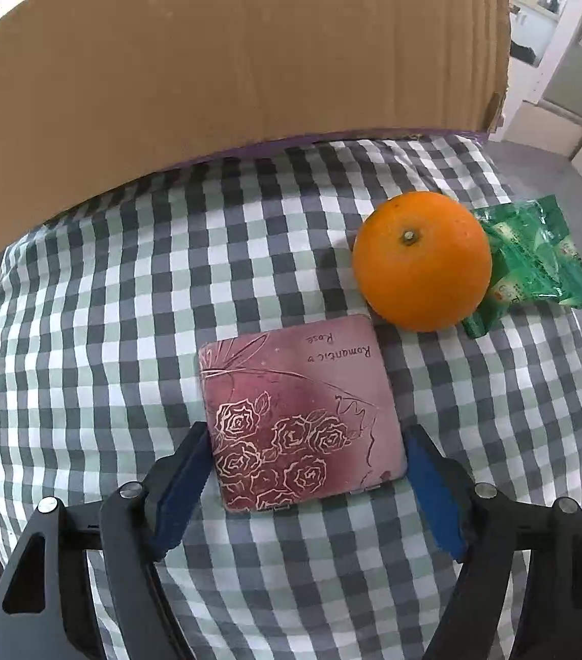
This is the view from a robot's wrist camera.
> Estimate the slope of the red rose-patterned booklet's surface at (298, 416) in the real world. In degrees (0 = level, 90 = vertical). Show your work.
Normal (right, down, forward): x=-0.02, y=-0.32, z=-0.95
Up: x=-0.03, y=-0.34, z=-0.94
Result: 1°
